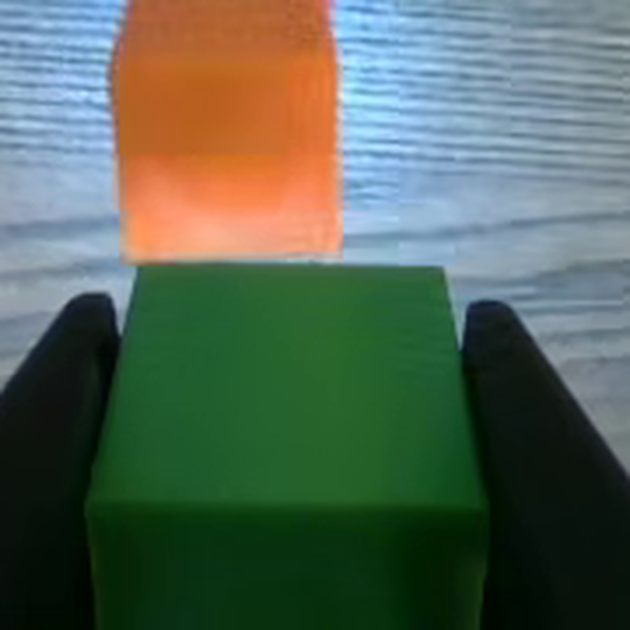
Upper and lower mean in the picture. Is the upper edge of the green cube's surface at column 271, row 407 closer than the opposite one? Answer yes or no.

No.

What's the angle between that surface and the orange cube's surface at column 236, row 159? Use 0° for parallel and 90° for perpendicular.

77°.

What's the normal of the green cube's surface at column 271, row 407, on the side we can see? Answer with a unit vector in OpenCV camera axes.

[0.01, -0.73, -0.69]

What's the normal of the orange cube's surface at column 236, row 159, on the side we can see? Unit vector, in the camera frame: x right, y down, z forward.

[0.01, 0.51, -0.86]

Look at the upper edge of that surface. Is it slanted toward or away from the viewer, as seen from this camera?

Toward.

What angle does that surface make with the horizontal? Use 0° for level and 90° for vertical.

5°.

